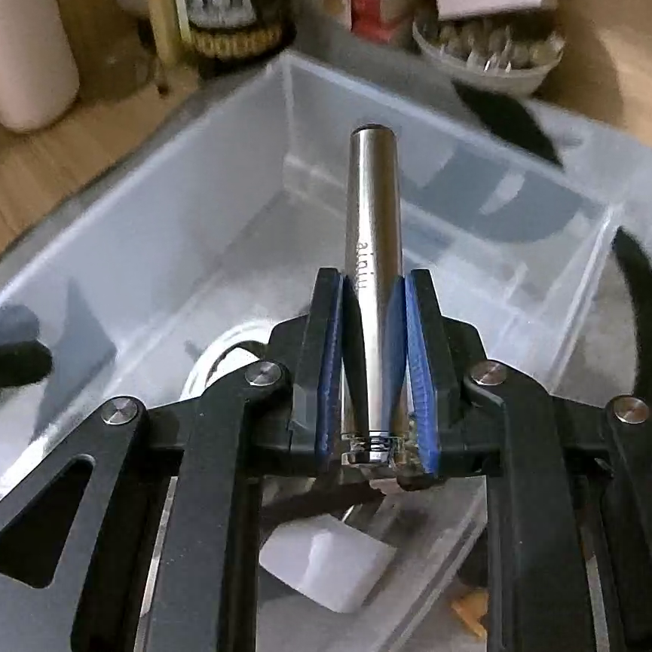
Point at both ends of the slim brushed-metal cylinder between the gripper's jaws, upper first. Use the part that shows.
370,125 and 378,464
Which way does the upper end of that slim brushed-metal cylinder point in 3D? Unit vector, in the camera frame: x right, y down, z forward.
x=0.02, y=-0.96, z=0.29
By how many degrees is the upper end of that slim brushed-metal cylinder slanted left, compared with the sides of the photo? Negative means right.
1
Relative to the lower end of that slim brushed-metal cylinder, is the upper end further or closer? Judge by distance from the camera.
Further.
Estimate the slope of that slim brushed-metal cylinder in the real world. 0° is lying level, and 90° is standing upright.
7°.
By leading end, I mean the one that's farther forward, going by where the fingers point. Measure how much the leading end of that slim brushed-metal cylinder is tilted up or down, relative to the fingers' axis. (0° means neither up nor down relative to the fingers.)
39° up.
